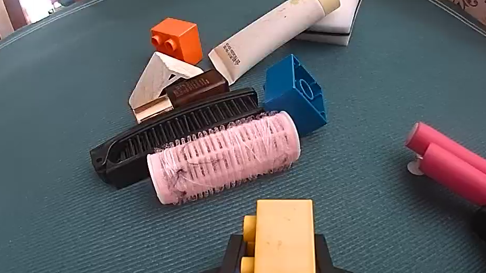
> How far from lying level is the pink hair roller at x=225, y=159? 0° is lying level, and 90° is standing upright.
2°.
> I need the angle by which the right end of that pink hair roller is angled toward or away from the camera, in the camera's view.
Away from the camera by 8°.
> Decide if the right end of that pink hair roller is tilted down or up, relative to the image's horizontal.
Up.
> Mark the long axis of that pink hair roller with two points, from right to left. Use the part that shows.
x=298, y=134 and x=153, y=185
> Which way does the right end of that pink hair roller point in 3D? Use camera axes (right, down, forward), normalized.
x=0.93, y=-0.31, z=0.21
